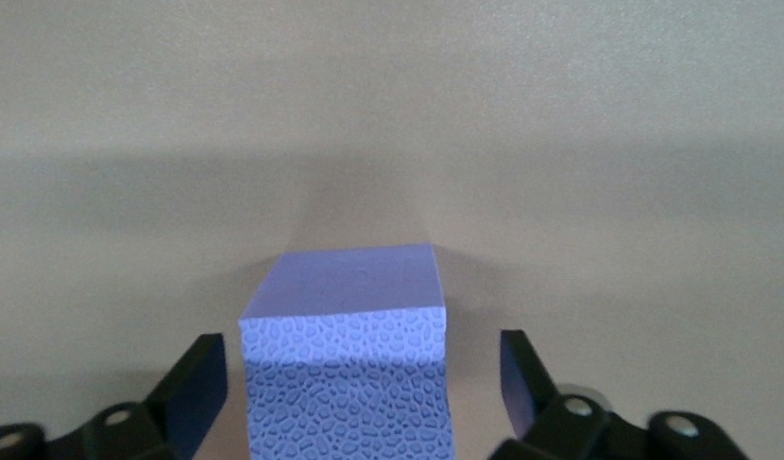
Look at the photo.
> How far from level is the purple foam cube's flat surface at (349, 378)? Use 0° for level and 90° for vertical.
4°
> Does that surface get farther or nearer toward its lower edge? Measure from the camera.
farther
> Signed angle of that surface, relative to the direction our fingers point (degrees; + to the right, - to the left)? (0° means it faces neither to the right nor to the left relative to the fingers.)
-1
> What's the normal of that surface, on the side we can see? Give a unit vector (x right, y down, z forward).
(-0.01, 0.19, -0.98)
